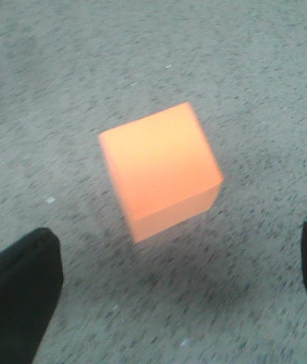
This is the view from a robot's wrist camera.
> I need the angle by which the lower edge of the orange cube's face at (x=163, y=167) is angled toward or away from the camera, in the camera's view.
Toward by 21 degrees
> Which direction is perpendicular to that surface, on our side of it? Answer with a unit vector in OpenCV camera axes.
(0.02, -0.32, -0.95)
